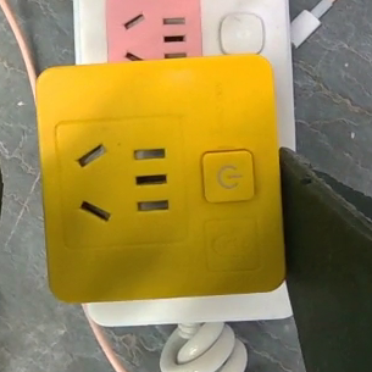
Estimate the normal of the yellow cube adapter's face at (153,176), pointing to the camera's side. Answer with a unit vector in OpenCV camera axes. x=0.11, y=0.14, z=-0.98
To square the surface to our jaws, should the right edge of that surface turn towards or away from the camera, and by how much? turn it towards the camera by 2 deg
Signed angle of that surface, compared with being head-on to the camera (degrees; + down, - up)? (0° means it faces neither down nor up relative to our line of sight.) 7
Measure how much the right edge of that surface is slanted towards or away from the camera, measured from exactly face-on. away by 3 deg
